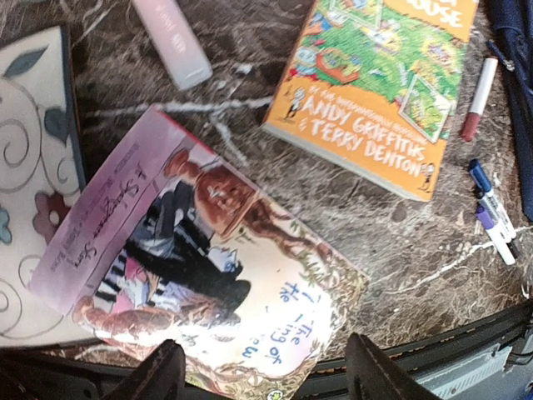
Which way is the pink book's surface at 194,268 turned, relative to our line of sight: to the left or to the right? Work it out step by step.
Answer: Normal (right, down, forward): (0.41, -0.02, -0.91)
Result: Right.
